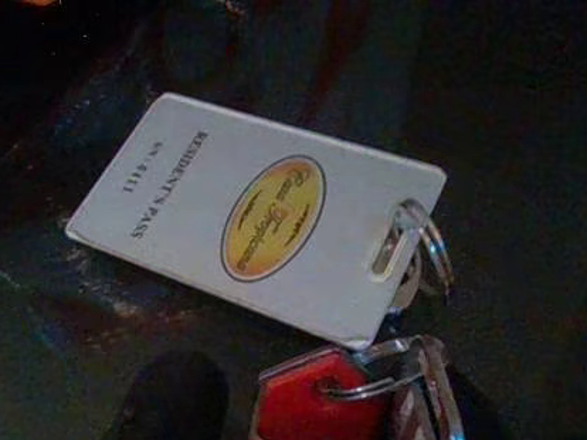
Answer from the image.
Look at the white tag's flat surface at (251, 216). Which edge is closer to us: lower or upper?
Lower
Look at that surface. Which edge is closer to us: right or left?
Right
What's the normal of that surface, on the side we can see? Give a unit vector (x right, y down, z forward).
[-0.14, -0.58, -0.80]
